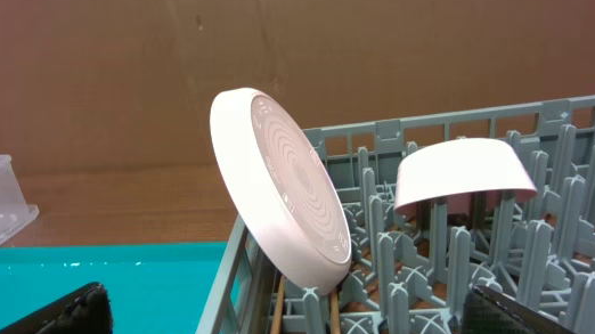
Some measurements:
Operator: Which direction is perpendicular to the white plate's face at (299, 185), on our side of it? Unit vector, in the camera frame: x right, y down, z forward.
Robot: x=0.84, y=-0.46, z=-0.28
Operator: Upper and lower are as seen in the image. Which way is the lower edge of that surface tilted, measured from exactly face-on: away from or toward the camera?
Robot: Toward
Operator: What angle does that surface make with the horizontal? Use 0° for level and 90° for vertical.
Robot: 66°
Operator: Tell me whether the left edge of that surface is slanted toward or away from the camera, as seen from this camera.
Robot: Toward
